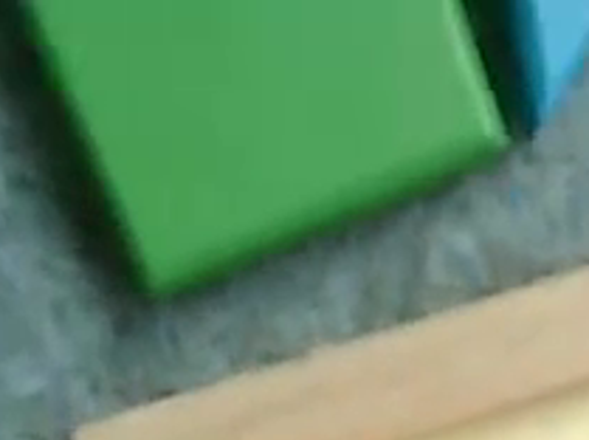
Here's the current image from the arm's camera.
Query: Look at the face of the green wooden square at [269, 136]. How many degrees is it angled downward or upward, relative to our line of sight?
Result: 11 deg up
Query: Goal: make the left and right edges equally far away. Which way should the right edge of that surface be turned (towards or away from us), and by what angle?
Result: Turn it 2 deg away from us
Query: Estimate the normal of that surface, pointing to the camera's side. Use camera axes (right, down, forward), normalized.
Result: (-0.01, -0.13, -0.99)
